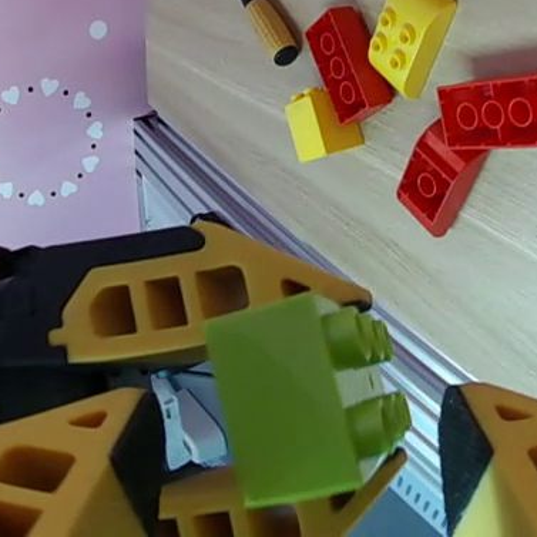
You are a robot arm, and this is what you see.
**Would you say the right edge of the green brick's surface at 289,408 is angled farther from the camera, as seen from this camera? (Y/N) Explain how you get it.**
Normal (right, down, forward): [-0.35, -0.15, -0.93]
Result: N

